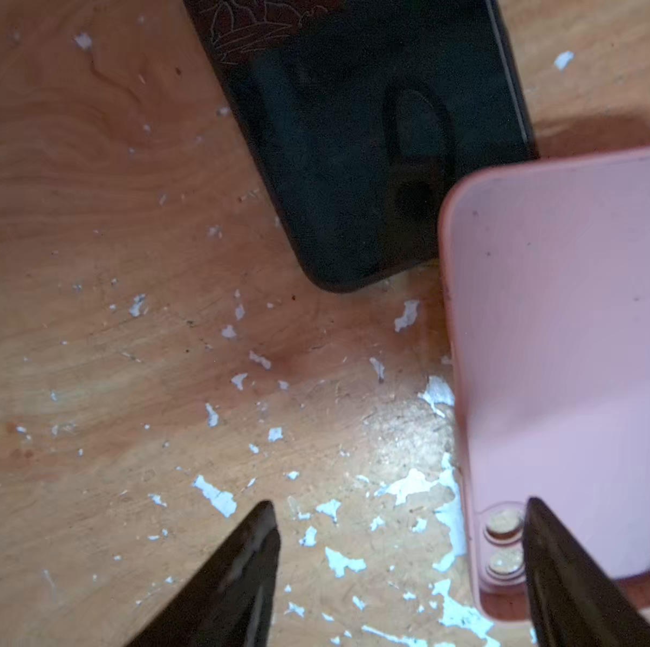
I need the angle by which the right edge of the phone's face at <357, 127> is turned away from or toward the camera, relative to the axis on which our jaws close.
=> toward by 4°
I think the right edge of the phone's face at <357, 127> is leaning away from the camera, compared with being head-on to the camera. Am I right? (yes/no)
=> no
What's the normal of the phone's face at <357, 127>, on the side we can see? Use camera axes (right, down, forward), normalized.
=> (-0.23, 0.30, -0.93)
